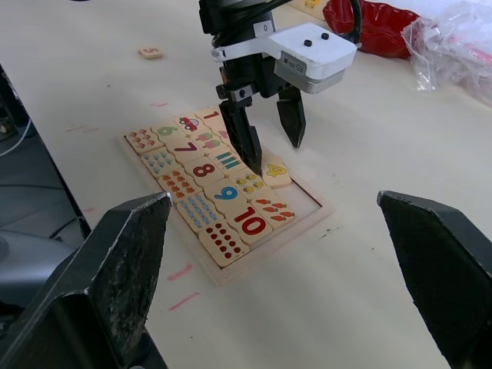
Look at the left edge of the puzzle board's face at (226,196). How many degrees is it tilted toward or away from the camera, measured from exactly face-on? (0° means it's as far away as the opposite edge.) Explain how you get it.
Normal (right, down, forward): x=0.08, y=-0.68, z=-0.73
Result: Toward the camera by 2°.
